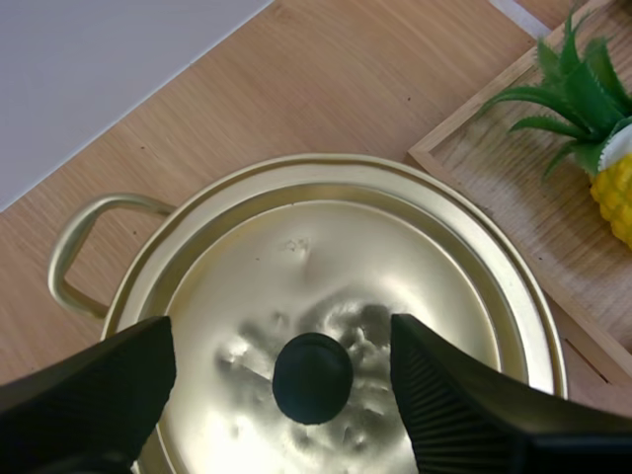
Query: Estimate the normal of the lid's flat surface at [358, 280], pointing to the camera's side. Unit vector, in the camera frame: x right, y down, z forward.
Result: [-0.10, -0.25, -0.96]
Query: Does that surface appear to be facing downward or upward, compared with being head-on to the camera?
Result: Up.
